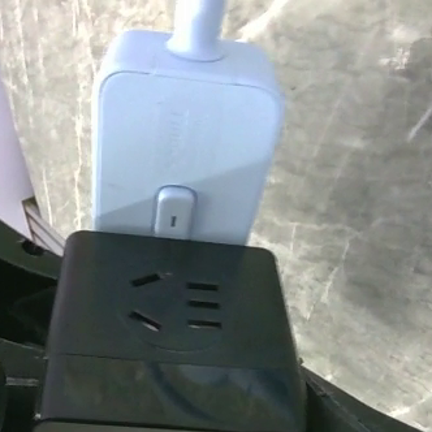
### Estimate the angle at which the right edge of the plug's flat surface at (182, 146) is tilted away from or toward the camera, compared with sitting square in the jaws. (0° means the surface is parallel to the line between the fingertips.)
toward the camera by 1°

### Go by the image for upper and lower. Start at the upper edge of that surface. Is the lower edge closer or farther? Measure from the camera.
farther

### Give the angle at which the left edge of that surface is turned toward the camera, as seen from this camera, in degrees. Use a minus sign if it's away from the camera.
1

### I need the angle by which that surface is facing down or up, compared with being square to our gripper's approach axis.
up by 7°

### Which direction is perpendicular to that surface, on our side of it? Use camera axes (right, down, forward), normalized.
x=0.06, y=0.55, z=-0.83

